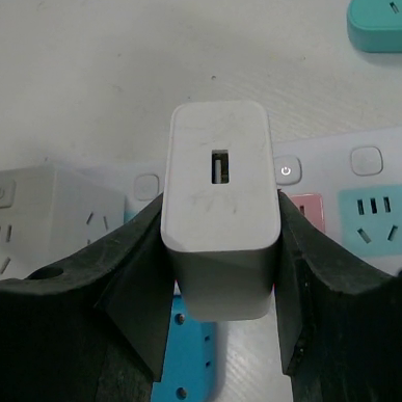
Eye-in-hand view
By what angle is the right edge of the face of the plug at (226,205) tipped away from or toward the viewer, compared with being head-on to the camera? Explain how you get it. Normal (right, down, forward): (-0.12, -0.51, -0.85)
Result: 5° toward
